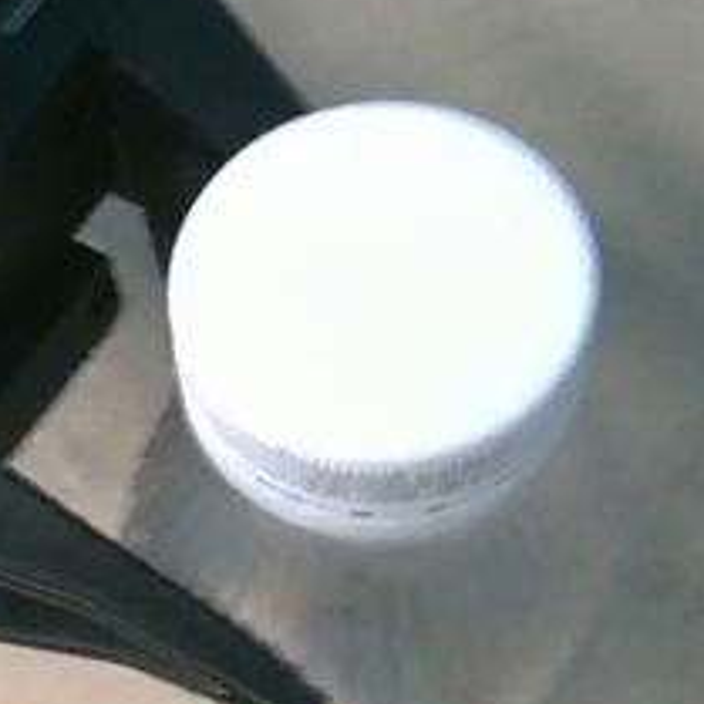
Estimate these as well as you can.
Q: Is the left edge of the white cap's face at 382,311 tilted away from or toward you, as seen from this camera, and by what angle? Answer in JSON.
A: {"direction": "toward", "degrees": 1}
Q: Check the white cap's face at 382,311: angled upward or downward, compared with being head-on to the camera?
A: up
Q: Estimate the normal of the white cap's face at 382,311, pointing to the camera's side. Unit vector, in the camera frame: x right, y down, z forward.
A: x=0.00, y=-0.42, z=-0.91
